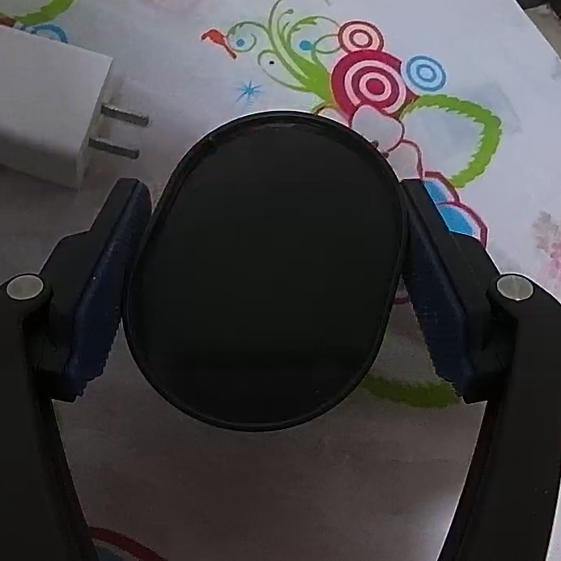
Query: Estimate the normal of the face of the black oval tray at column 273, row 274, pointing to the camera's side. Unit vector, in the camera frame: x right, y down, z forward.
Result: [-0.03, -0.21, -0.98]
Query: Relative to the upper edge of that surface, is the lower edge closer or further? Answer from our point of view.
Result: closer
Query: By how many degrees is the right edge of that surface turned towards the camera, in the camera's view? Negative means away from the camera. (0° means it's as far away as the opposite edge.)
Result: 2
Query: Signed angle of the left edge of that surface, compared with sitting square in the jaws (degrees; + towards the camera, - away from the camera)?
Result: -3
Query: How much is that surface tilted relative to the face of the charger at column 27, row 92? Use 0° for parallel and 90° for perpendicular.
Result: 21 degrees
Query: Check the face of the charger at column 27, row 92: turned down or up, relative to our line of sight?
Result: up
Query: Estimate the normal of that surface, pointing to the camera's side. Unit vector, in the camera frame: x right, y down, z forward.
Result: [0.33, -0.19, -0.93]
